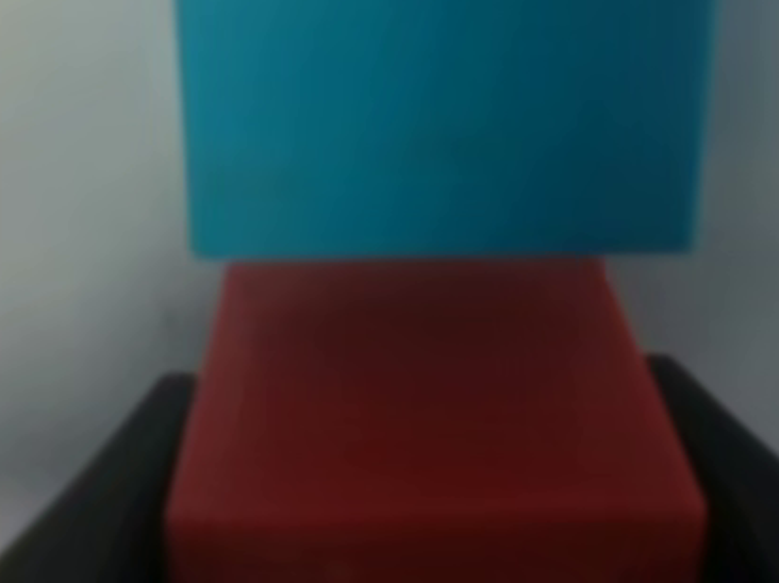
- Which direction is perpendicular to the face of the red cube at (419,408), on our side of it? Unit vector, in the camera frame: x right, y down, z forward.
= [0.02, -0.81, -0.59]
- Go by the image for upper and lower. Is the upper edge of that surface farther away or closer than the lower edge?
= Farther away
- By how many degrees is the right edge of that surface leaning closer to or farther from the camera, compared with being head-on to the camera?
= Farther by 3 degrees
